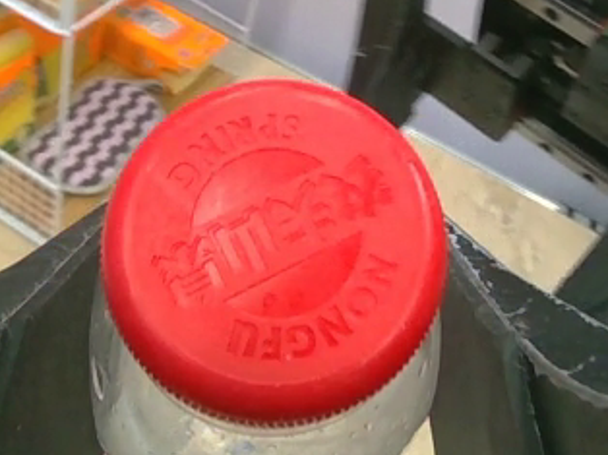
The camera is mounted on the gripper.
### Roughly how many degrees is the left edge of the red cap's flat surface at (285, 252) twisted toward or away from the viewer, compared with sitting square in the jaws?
2° toward

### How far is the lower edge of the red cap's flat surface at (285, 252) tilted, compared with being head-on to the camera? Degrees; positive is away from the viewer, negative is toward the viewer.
-23

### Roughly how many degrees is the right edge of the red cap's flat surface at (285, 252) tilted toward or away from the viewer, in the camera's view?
1° away

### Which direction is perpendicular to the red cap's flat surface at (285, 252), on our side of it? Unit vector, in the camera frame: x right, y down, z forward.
[0.03, -0.42, -0.91]

